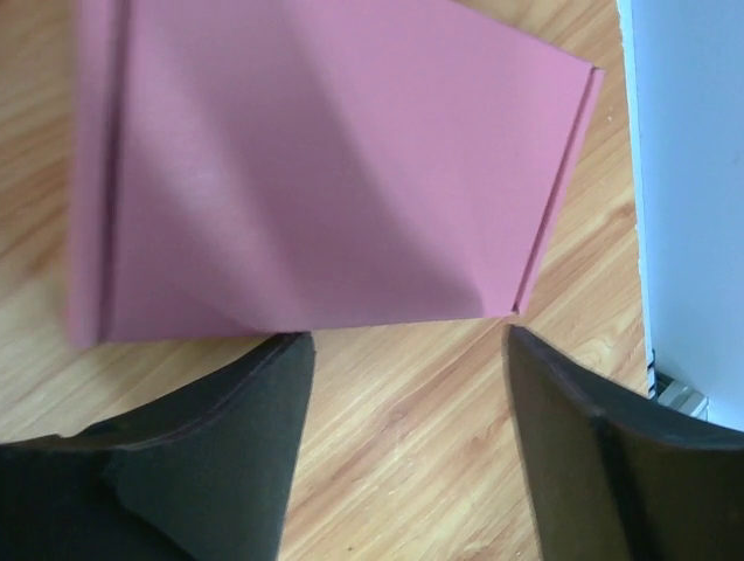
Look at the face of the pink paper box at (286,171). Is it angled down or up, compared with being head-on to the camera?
down

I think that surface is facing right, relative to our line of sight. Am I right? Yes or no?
yes

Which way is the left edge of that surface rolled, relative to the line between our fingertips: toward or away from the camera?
toward the camera

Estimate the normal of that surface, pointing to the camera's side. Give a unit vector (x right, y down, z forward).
[0.45, 0.37, -0.82]

